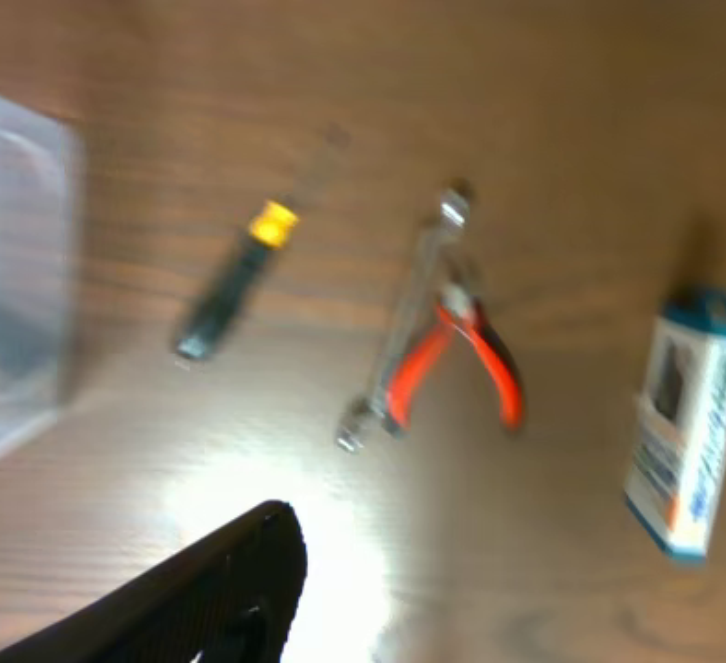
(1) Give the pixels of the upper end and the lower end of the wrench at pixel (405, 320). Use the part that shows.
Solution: (457, 190) and (352, 453)
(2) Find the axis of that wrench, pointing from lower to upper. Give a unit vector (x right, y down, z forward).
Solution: (0.35, -0.92, -0.17)
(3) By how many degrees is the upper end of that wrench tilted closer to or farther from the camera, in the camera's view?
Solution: closer by 8 degrees
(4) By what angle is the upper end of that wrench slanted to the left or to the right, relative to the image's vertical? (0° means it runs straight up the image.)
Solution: right by 22 degrees
